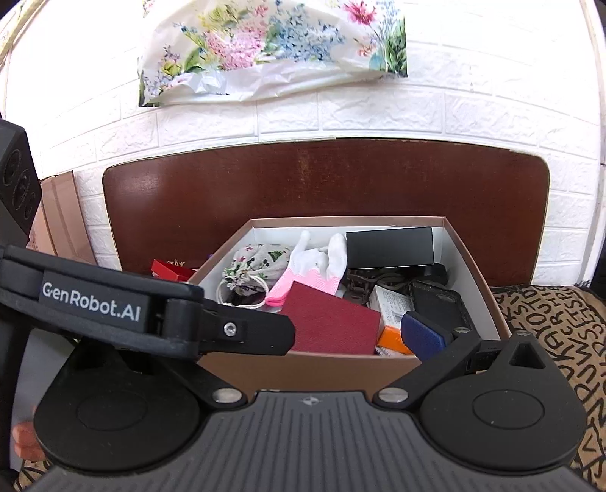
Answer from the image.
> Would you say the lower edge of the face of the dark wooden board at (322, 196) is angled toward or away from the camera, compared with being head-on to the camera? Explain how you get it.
Normal (right, down, forward): [-0.20, 0.35, -0.92]
Result: Away.
